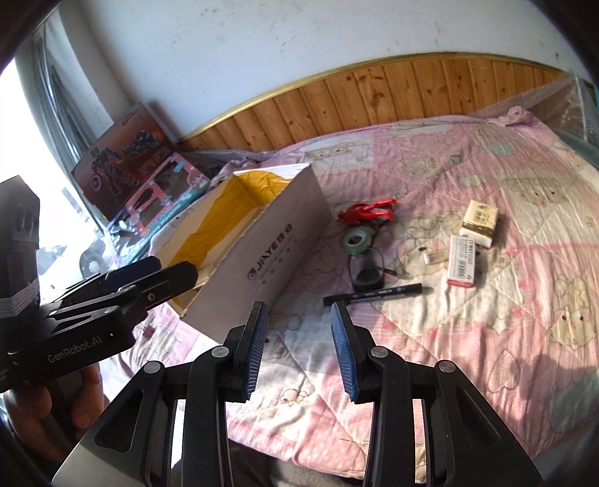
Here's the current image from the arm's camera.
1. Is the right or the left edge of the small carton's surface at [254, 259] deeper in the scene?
Right
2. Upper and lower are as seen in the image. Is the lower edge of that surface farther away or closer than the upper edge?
Farther away
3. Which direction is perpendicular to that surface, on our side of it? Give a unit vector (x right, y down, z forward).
x=0.76, y=0.14, z=-0.63
